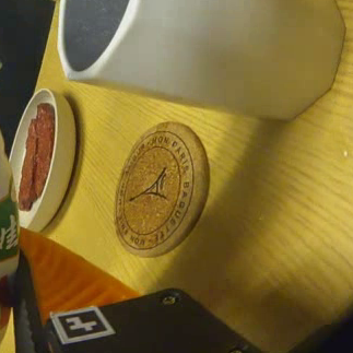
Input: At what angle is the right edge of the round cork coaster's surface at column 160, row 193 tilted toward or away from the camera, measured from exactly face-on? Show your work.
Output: Normal (right, down, forward): (-0.81, -0.12, -0.57)
Result: 57 deg toward the camera
